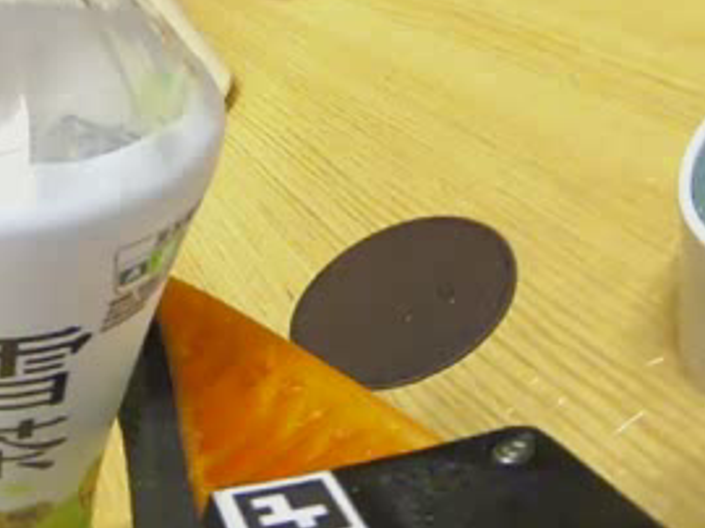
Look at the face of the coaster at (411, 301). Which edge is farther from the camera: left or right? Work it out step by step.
Normal (right, down, forward): [-0.35, -0.53, -0.78]
Result: Left

